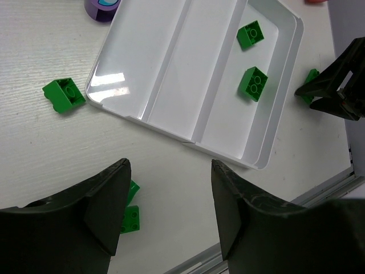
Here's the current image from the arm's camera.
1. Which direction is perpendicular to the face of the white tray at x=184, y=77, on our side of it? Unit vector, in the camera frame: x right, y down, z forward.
(0.43, 0.01, -0.90)
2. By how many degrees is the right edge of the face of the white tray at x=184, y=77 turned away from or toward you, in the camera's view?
away by 27°
